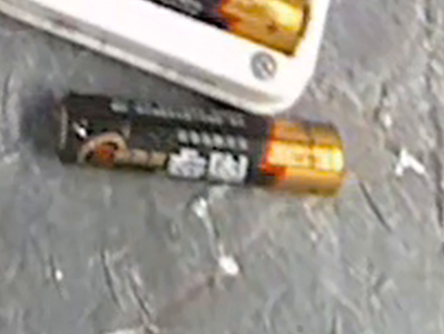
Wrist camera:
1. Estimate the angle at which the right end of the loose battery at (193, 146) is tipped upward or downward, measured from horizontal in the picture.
downward by 7 degrees
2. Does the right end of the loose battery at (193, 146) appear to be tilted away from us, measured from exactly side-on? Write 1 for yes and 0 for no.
1
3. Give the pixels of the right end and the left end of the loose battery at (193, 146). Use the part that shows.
(346, 166) and (48, 127)
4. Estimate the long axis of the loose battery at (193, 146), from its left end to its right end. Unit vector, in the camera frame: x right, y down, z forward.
[0.96, 0.07, 0.28]
